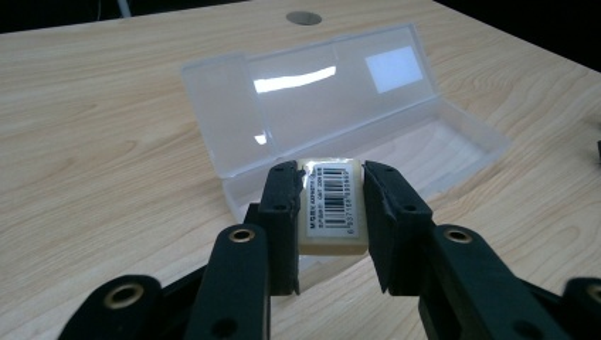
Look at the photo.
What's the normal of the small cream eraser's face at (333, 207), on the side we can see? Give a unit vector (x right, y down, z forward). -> [-0.01, -0.61, -0.79]
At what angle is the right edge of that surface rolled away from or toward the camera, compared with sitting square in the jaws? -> 0°
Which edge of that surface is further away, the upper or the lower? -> upper
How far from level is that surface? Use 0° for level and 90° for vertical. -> 7°
